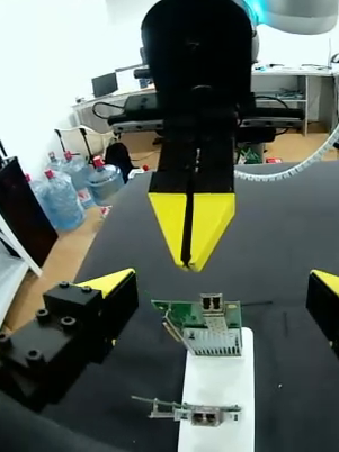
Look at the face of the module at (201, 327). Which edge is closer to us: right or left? Right
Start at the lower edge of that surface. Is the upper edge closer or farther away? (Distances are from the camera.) Closer
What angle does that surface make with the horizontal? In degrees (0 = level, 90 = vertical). 86°
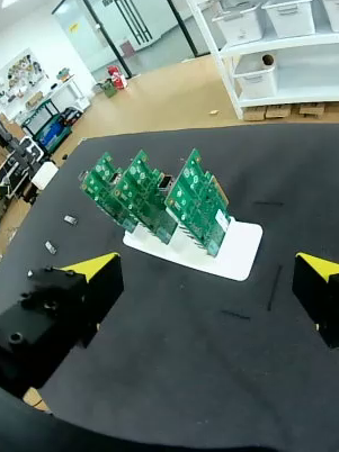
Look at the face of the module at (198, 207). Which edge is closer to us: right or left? Left
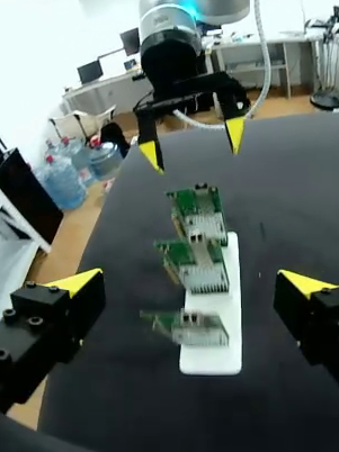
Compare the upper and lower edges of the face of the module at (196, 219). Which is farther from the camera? Lower
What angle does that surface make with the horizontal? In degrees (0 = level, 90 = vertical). 85°
